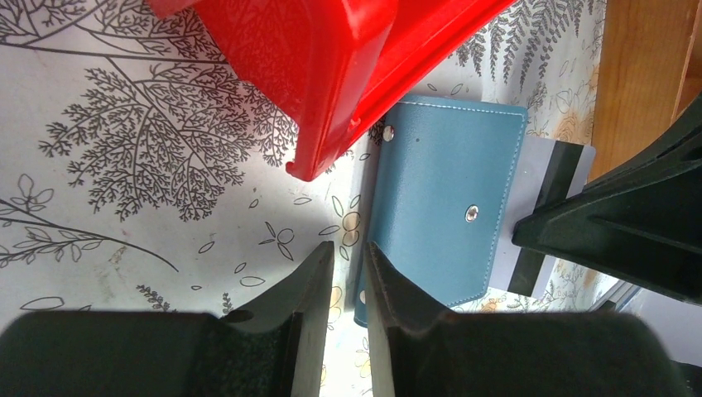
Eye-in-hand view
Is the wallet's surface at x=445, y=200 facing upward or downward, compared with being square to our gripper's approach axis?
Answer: up
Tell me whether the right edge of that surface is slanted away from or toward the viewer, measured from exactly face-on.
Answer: away
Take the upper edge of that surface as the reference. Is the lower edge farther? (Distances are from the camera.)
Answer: yes
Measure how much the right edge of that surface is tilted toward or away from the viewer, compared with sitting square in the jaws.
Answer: away by 28°
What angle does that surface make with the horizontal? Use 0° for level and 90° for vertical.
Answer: 9°
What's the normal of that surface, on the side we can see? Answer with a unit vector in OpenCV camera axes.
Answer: [0.47, 0.28, -0.84]
